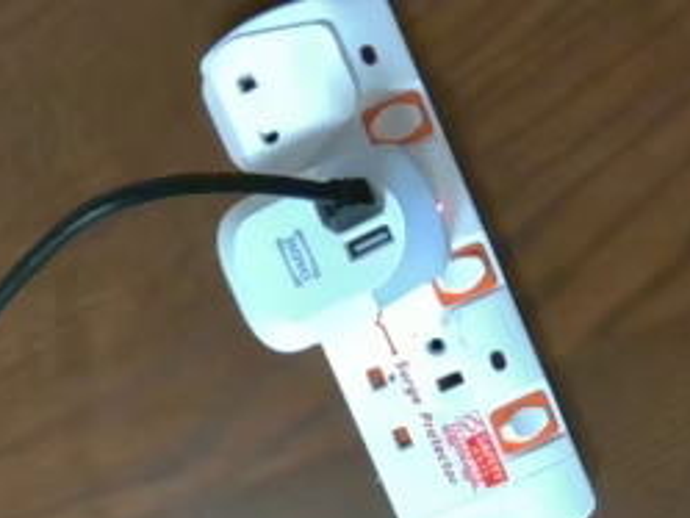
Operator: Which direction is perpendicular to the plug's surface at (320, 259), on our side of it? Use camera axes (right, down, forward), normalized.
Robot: x=-0.12, y=0.00, z=-0.99
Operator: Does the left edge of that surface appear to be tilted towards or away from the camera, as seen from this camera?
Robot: Away from the camera.
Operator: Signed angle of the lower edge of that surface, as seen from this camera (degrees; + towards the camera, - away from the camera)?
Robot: 0
